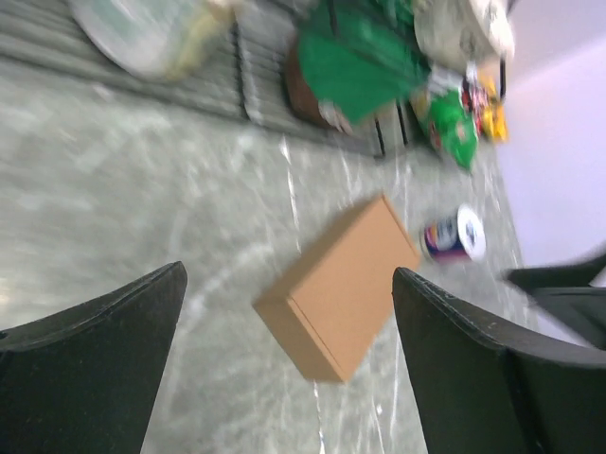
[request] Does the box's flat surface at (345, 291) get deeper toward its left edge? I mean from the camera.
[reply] No.
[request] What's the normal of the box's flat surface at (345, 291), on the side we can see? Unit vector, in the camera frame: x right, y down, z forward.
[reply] x=0.64, y=-0.25, z=-0.73
